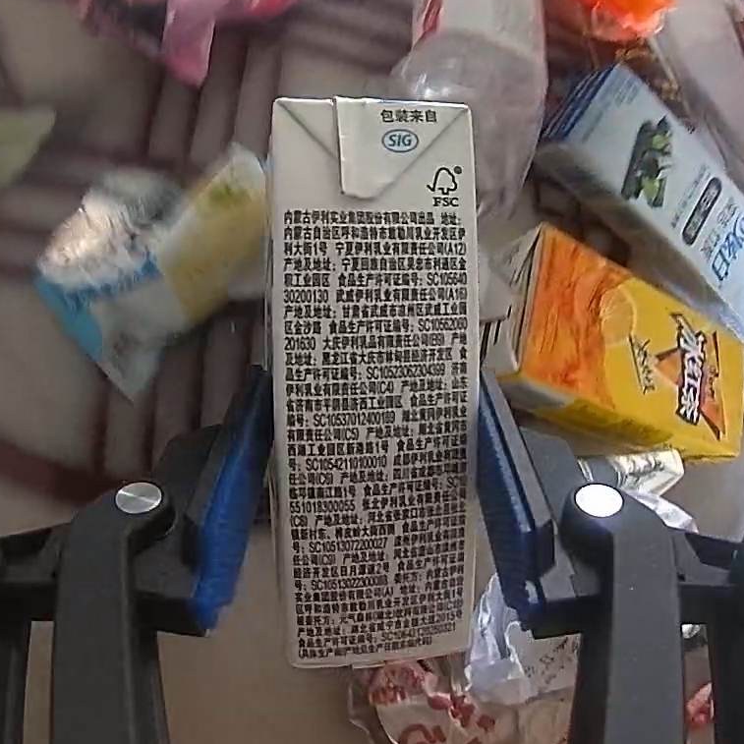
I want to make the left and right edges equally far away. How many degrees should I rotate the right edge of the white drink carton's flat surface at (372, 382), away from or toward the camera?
turn it toward the camera by 10 degrees
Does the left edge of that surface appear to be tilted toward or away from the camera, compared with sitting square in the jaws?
toward
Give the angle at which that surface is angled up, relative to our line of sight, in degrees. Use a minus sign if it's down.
-7
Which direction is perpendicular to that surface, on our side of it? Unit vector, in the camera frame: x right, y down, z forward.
x=0.17, y=0.11, z=-0.98
